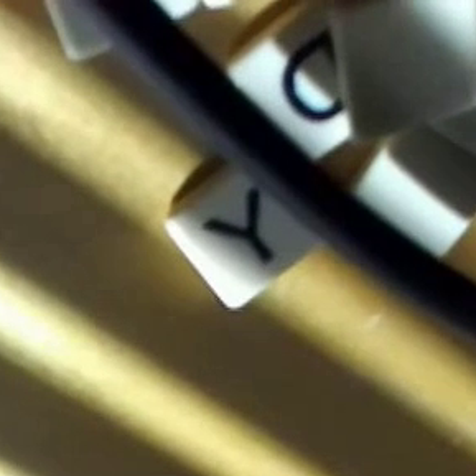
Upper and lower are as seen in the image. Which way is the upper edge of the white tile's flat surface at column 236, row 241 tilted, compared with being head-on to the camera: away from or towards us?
Towards.
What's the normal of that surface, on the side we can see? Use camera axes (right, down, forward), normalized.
x=0.09, y=0.46, z=-0.88
